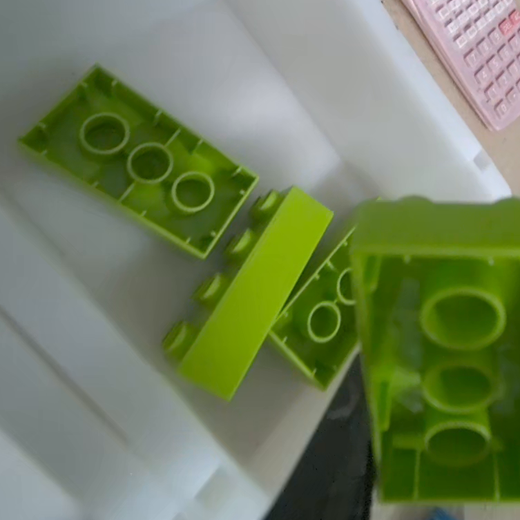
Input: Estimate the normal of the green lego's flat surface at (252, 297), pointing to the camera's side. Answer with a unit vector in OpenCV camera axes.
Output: (0.28, -0.04, -0.96)
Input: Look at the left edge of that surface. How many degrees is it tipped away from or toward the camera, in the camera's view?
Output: 16° toward
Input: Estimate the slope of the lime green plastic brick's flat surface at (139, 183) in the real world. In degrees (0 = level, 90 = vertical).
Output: 2°
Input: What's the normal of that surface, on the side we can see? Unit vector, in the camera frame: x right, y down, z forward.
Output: (0.26, -0.03, -0.97)
